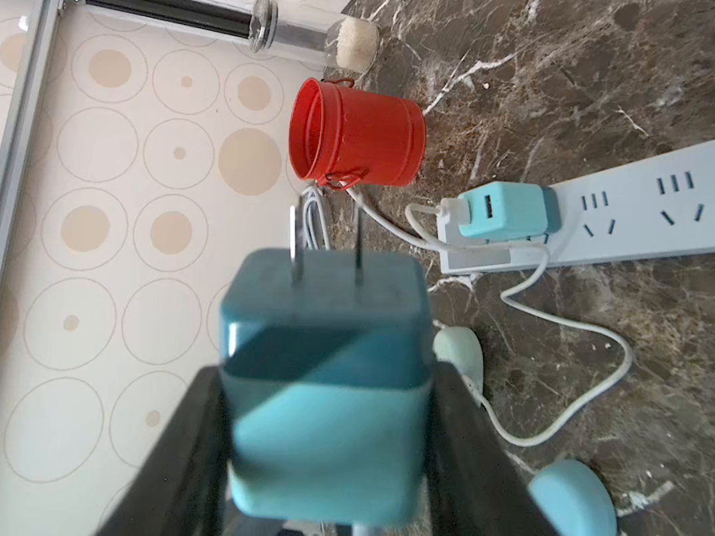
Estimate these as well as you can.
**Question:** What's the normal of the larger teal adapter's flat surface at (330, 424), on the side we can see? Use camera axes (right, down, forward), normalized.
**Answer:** (-0.03, 0.48, -0.88)

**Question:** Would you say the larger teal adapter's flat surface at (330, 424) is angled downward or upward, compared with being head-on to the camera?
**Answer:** Downward

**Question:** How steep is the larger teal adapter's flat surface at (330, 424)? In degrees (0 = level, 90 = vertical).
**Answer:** 65°

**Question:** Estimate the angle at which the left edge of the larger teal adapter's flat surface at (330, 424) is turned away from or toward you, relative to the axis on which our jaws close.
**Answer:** 4° away from me

